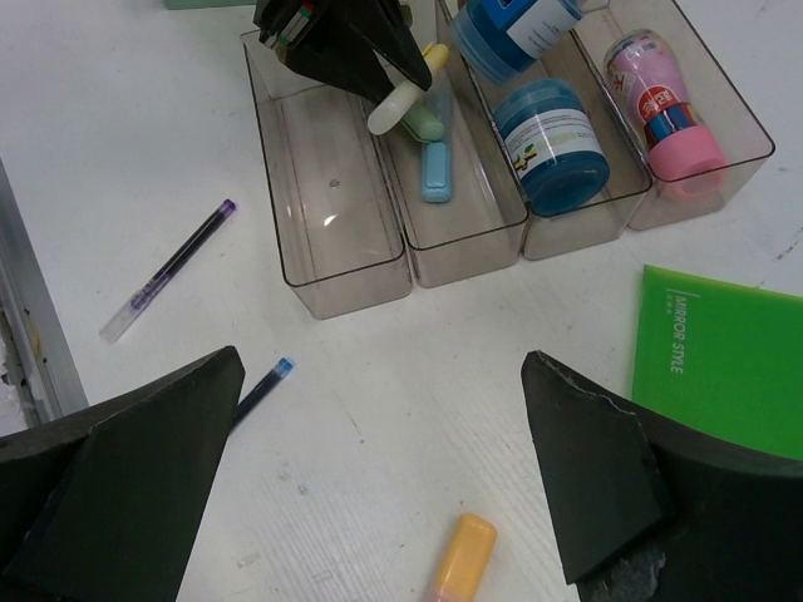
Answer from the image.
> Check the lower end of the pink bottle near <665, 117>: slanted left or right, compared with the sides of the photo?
Right.
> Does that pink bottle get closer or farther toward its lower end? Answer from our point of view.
Closer.
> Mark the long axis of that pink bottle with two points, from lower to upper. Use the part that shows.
<704, 196> and <626, 36>
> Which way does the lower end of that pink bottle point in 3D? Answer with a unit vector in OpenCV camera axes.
x=0.16, y=0.91, z=-0.39
